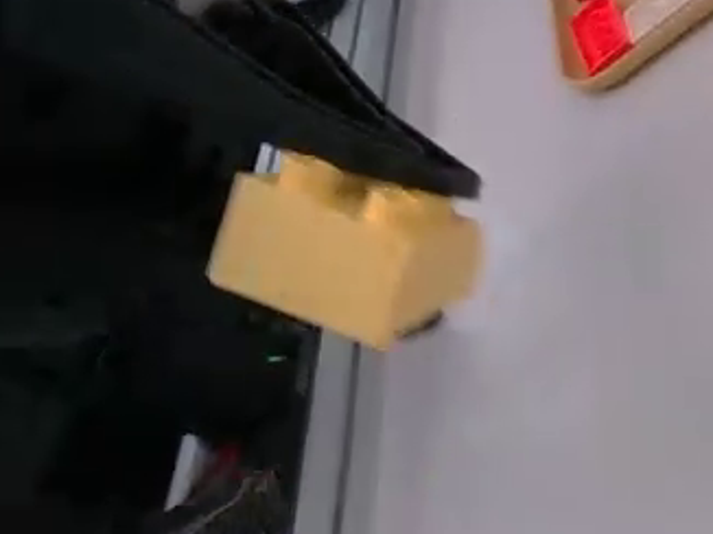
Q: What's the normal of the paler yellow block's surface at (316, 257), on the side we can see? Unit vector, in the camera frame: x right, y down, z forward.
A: (-0.43, 0.21, -0.88)
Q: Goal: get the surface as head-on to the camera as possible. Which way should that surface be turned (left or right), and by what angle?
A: turn it 28 deg right
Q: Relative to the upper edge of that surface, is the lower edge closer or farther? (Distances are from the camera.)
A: farther
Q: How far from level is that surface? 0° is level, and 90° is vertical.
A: 53 deg
